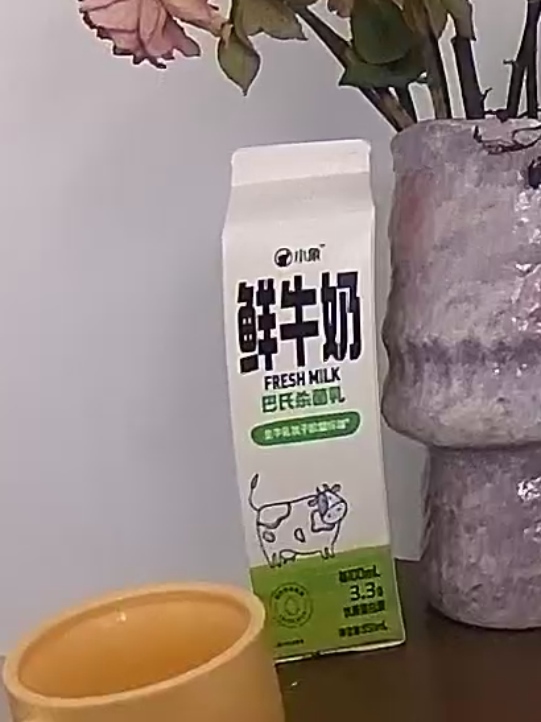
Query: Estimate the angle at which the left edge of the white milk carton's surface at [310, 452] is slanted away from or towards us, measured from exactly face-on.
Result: 0°
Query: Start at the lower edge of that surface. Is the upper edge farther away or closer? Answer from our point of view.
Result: Closer
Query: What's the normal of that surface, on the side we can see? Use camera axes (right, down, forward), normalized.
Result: (-0.04, 0.09, -1.00)
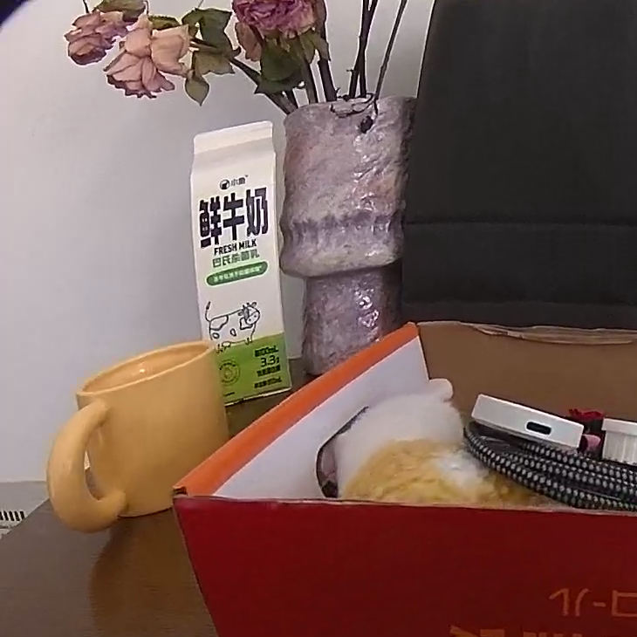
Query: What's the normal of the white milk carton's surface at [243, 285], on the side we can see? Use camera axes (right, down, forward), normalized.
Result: (0.14, 0.12, -0.98)
